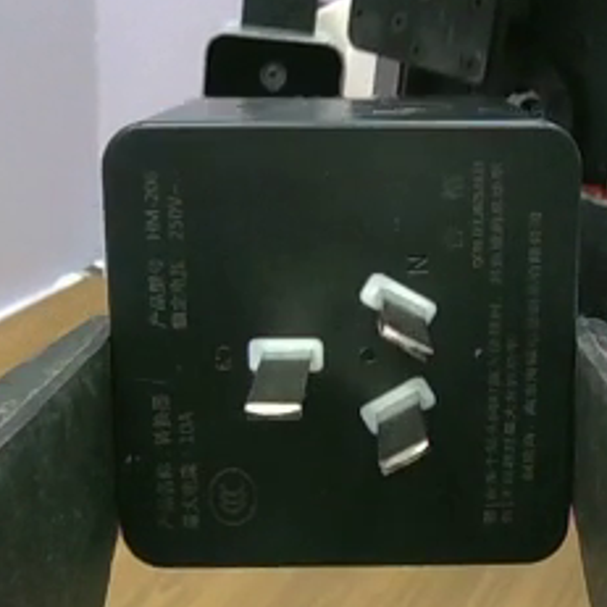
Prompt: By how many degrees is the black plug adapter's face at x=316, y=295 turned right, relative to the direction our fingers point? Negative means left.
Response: 0

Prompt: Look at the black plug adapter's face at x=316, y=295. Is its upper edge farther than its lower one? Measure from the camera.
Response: No.

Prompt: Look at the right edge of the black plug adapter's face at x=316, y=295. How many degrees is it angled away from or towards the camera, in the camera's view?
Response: 4° towards.

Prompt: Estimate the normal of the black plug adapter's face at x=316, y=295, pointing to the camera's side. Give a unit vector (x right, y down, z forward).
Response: [-0.08, 0.18, -0.98]

